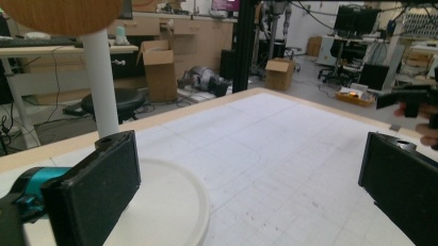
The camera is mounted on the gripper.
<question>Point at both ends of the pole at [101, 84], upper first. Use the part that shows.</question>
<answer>[92, 28] and [109, 136]</answer>
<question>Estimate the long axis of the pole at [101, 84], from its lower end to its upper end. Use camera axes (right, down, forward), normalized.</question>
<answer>(0.04, -0.92, -0.39)</answer>
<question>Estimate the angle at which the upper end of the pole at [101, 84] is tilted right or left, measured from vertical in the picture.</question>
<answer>left by 9°</answer>
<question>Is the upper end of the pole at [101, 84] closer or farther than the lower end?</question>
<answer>closer</answer>
